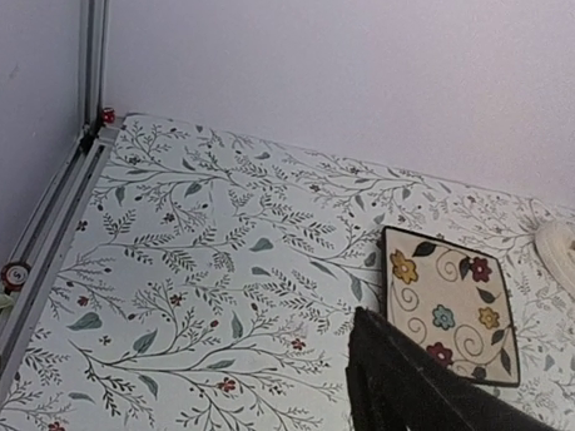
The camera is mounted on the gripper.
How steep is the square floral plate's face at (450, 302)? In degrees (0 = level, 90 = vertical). 1 degree
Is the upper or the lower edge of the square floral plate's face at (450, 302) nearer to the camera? lower
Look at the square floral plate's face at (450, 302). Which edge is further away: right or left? right
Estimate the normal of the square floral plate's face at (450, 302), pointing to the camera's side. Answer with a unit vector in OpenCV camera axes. x=0.31, y=-0.63, z=-0.71
